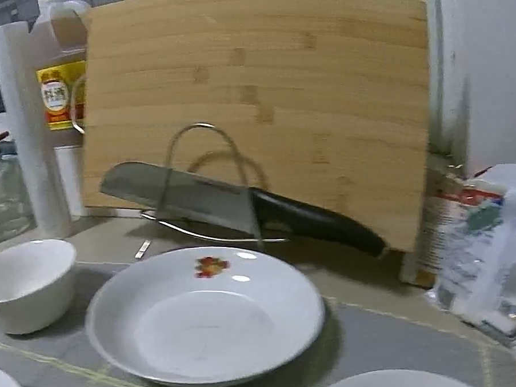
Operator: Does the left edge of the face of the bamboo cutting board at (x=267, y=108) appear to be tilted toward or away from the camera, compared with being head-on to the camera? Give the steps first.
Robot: Normal (right, down, forward): (-0.26, -0.01, -0.97)
Result: away from the camera
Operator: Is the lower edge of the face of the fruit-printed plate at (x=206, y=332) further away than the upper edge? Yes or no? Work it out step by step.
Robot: Normal (right, down, forward): (-0.02, -0.94, -0.34)
Result: no
